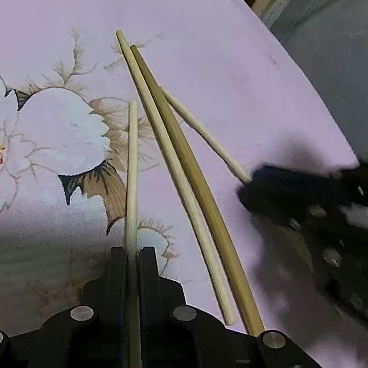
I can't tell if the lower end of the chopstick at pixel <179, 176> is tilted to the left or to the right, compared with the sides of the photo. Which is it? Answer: Right.
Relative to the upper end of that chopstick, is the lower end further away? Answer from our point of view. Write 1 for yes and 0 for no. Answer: 0
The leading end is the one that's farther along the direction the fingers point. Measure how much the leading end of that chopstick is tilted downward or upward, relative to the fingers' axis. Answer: 56 deg up.
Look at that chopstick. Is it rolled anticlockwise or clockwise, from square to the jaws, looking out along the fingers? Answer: Anticlockwise.
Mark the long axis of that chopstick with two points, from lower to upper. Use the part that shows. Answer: <232, 324> and <116, 31>
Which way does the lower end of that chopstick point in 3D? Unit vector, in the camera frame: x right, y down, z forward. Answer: x=0.36, y=0.90, z=-0.24
